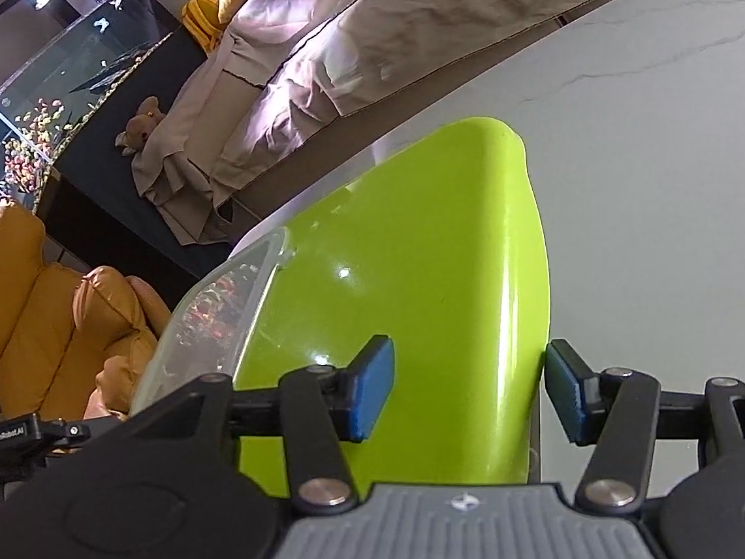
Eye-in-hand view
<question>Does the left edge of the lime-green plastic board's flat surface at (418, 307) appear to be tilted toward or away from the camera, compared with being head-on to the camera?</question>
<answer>away from the camera</answer>
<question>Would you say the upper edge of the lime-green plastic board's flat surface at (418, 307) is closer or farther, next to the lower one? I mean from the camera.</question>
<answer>farther</answer>
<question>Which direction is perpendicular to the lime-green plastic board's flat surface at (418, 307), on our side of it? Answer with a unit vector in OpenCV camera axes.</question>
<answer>x=-0.69, y=-0.51, z=-0.52</answer>
